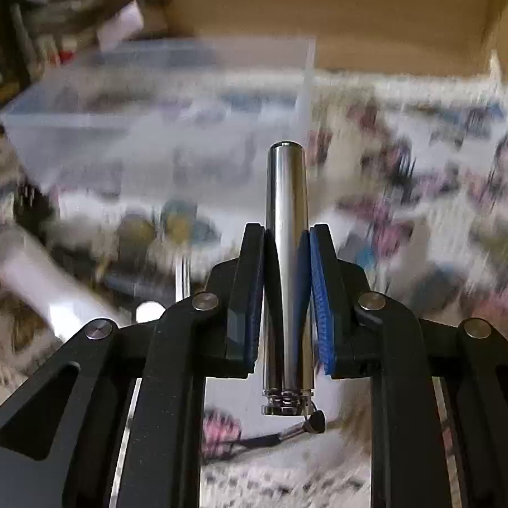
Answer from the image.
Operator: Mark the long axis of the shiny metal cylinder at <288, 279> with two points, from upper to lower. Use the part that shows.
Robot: <286, 142> and <290, 415>
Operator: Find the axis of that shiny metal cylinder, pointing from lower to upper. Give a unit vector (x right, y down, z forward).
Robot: (0.03, -0.94, 0.35)
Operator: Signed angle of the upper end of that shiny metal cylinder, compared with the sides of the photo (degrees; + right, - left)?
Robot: -1
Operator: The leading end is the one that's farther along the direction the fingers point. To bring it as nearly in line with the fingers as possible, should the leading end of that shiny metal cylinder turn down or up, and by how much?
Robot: Turn it down by 38°
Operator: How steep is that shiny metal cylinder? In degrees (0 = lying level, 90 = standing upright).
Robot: 16°
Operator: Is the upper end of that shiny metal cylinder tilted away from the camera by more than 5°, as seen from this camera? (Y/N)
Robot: Y
